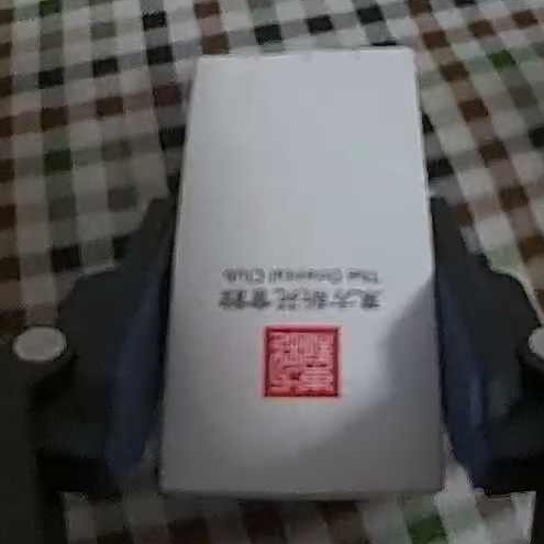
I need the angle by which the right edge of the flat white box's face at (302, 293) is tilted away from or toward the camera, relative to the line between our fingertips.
Toward the camera by 4°.
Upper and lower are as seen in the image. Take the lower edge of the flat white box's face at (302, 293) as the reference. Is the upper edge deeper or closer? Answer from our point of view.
Deeper.
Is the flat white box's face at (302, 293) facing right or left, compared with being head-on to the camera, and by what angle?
Left by 3°.
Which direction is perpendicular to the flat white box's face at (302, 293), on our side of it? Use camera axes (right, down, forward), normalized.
(-0.09, -0.27, -0.96)
